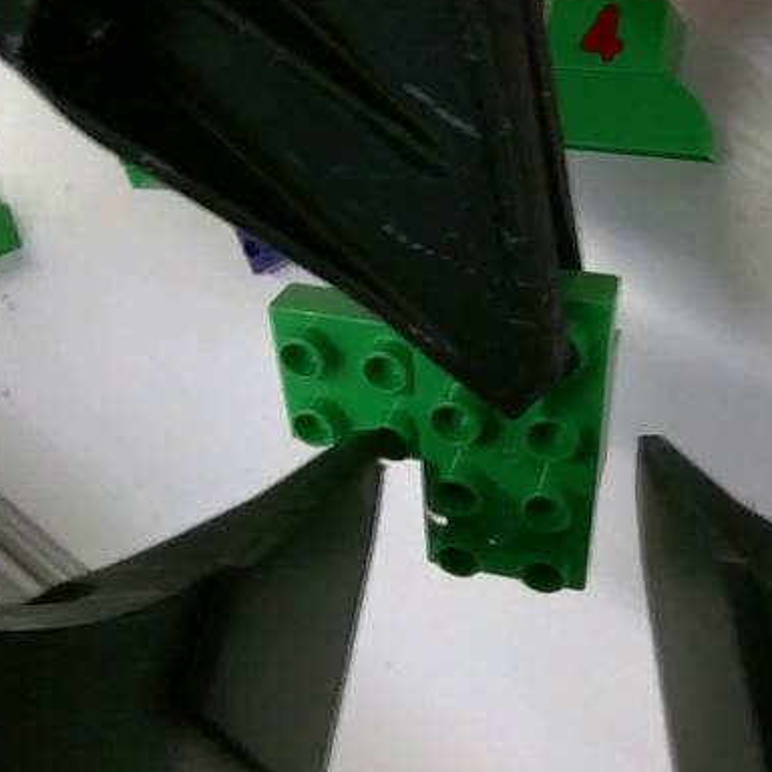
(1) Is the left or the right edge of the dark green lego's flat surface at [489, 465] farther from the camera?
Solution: left
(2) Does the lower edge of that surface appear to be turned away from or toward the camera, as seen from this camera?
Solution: away
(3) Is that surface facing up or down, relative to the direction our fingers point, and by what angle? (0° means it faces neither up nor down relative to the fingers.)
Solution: 23° up
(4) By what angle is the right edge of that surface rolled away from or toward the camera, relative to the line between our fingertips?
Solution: 12° toward
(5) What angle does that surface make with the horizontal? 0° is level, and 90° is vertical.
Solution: 18°
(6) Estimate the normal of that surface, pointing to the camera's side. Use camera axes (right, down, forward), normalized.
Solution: x=-0.37, y=0.48, z=-0.79
